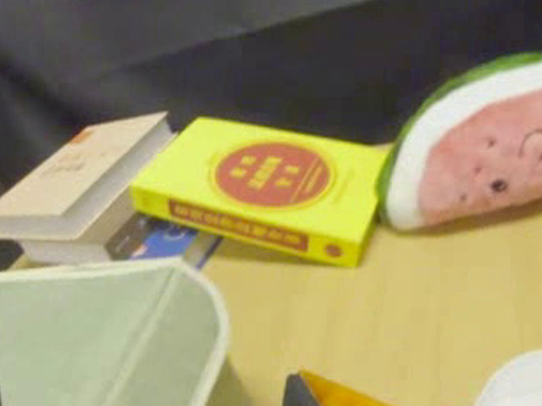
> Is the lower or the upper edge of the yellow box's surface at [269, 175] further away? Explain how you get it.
Normal (right, down, forward): x=-0.02, y=-0.73, z=-0.68
Result: the upper edge
